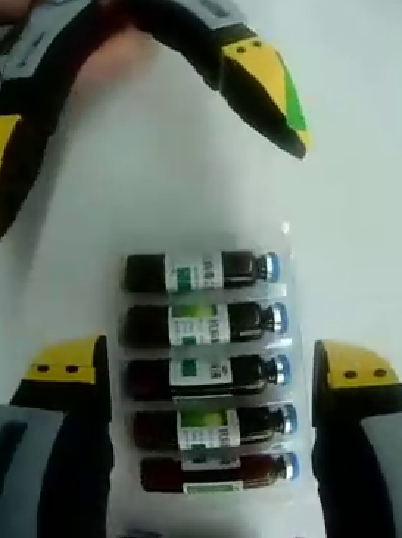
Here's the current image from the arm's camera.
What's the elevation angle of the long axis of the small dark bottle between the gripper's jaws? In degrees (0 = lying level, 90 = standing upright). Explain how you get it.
Ends: left (125, 380); right (290, 367)
Axis, right to left (right, down, forward): x=-1.00, y=0.09, z=0.02
Up: x=0.00, y=-0.23, z=-0.97
Result: 2°
